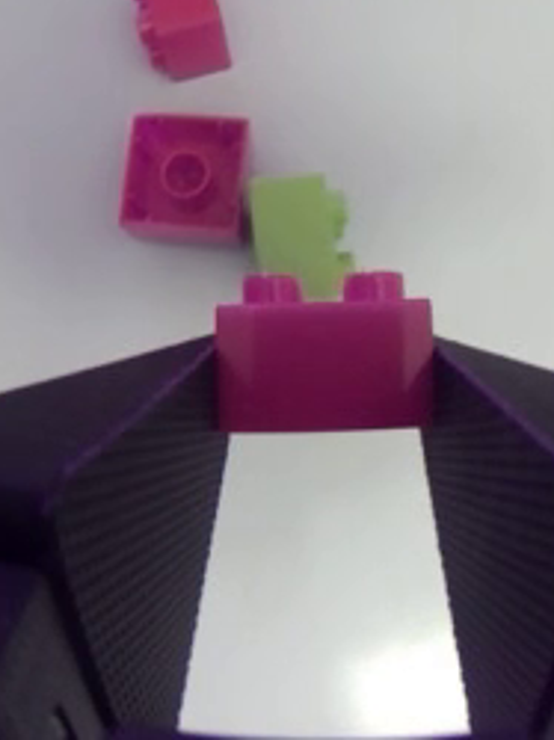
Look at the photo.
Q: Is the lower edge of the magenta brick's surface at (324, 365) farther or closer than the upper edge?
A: Farther.
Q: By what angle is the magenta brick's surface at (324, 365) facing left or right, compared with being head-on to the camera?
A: Left by 1 degree.
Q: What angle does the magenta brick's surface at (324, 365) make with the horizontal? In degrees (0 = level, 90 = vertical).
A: 13 degrees.
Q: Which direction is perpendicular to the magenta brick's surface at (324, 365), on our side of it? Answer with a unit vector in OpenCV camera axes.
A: [-0.09, 0.22, -0.97]
